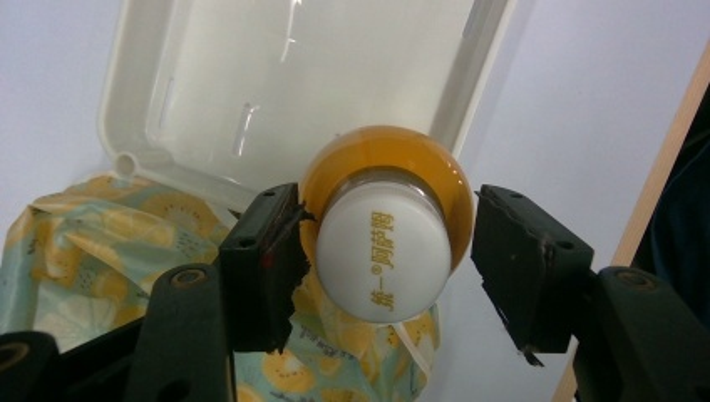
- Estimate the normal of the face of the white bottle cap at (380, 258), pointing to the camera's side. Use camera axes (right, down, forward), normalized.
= [-0.09, 0.26, -0.96]
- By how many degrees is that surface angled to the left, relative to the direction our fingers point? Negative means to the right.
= 5
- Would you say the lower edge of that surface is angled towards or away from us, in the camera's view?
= away from us
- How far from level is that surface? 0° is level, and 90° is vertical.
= 5°
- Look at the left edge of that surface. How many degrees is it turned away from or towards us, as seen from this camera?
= away from us by 2°
